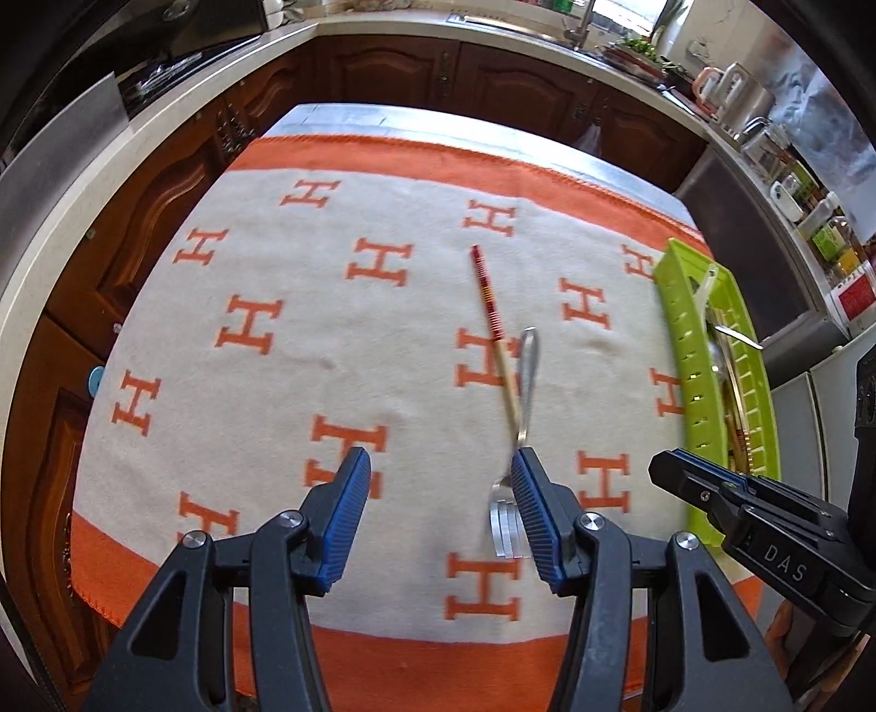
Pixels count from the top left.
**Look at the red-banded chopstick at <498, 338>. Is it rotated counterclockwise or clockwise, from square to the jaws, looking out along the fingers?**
Counterclockwise.

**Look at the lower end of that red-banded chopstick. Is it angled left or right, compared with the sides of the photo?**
Right.

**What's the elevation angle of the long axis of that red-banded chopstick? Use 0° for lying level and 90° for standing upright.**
0°.

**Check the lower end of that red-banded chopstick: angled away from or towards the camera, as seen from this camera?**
Towards the camera.

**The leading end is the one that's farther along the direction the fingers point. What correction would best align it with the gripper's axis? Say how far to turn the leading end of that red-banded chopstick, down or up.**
Turn it 53° down.

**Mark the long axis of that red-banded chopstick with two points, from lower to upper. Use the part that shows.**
<518, 432> and <474, 245>

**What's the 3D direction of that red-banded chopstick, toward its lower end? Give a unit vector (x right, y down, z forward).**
(0.14, 0.90, -0.41)

